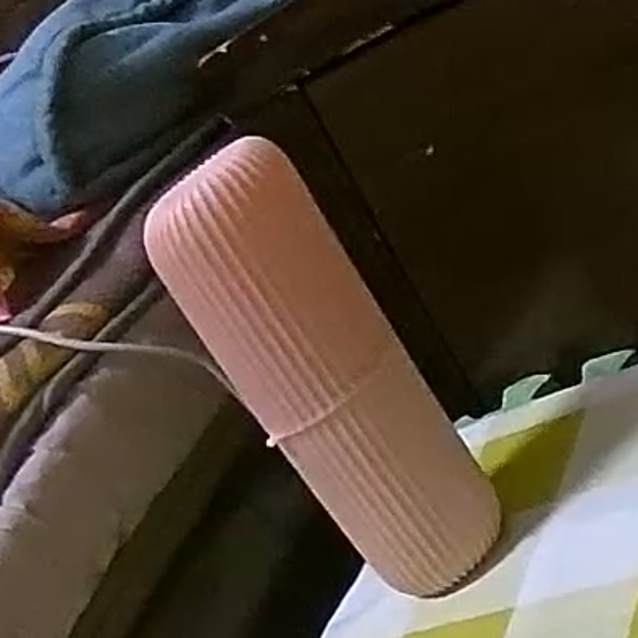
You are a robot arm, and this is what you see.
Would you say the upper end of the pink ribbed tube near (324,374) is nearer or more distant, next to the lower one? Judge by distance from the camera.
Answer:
Nearer.
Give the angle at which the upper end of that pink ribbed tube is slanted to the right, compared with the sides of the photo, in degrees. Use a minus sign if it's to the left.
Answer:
-32
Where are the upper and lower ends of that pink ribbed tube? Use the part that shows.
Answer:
(199,164) and (462,580)
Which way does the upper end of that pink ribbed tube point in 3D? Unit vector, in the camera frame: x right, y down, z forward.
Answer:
x=-0.54, y=-0.80, z=-0.27
